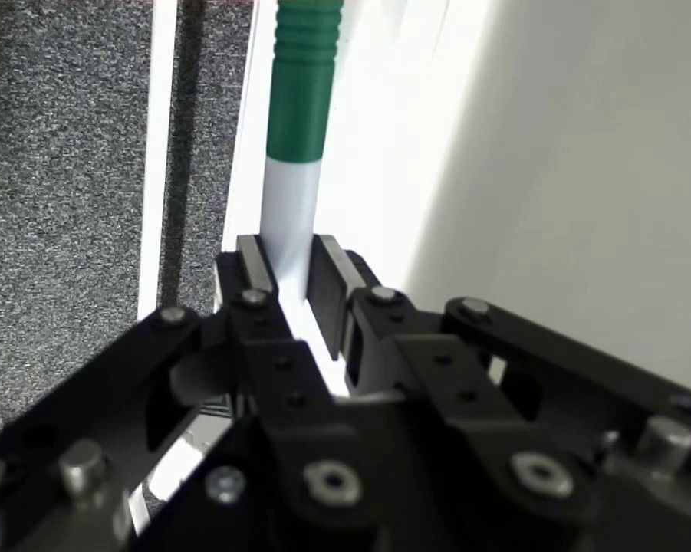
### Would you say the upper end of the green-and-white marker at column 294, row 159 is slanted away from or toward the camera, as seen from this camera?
Toward the camera.

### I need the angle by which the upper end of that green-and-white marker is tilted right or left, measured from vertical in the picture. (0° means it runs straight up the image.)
Right by 5 degrees.

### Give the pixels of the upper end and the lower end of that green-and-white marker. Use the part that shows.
column 308, row 0 and column 282, row 299

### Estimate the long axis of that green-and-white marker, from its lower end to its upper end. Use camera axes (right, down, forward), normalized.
(0.12, -0.90, -0.42)

